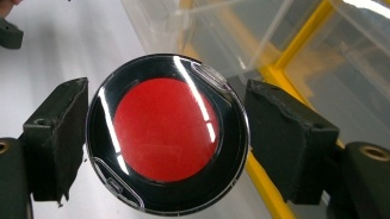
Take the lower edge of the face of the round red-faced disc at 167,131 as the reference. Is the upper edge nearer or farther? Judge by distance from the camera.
Farther

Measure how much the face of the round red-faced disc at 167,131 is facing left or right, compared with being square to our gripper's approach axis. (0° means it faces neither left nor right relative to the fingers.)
Left by 2°

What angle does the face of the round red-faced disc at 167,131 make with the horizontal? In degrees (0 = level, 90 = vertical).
14°

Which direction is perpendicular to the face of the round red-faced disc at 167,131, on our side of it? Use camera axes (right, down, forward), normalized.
x=0.18, y=-0.25, z=-0.95

